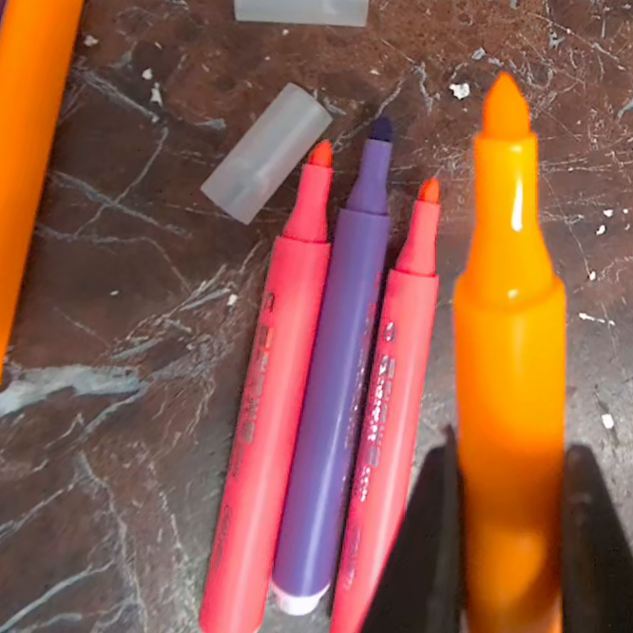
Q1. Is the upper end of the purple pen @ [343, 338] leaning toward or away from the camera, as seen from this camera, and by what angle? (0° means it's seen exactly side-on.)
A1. 12 degrees toward the camera

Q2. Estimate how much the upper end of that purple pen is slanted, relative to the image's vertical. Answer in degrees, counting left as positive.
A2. -10

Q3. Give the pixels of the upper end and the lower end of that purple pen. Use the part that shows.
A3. [381, 117] and [296, 615]

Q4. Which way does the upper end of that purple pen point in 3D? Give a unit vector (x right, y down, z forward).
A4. [0.15, -0.98, -0.16]

